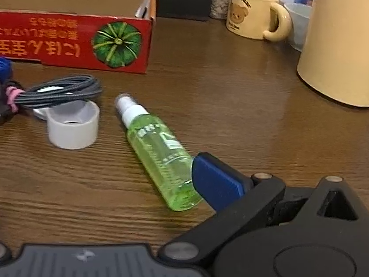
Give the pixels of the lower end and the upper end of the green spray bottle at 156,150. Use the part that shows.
192,207 and 120,94
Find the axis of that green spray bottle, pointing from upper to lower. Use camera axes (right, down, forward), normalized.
[0.46, 0.59, -0.66]
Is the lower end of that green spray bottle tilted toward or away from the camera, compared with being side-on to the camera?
Toward.
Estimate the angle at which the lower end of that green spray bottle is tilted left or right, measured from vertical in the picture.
33° right.
